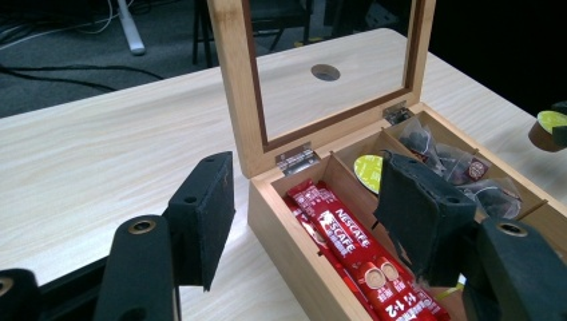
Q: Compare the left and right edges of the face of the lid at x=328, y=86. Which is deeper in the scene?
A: The right edge
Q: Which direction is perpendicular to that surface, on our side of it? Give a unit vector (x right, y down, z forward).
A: x=0.55, y=0.27, z=-0.79
